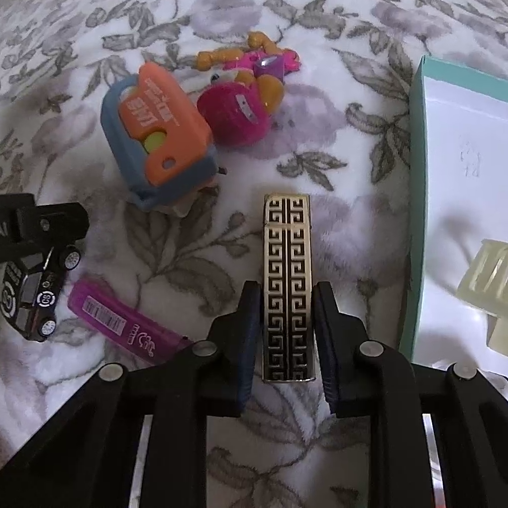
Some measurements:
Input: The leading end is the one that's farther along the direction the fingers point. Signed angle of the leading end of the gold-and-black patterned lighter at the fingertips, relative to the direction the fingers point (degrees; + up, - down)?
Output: 50
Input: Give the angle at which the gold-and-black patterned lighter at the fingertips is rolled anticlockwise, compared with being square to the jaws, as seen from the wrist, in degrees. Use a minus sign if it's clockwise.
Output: 1
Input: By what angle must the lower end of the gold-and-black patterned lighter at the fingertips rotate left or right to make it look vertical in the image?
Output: Turn it 1 degree left.
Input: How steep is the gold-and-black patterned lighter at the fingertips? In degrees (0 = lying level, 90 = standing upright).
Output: 3 degrees.
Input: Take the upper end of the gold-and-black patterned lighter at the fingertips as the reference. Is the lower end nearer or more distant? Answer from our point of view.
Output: Nearer.
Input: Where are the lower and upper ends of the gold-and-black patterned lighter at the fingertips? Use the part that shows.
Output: <289, 382> and <285, 194>
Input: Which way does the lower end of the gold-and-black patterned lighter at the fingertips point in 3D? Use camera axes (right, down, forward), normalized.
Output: x=-0.02, y=0.96, z=-0.28
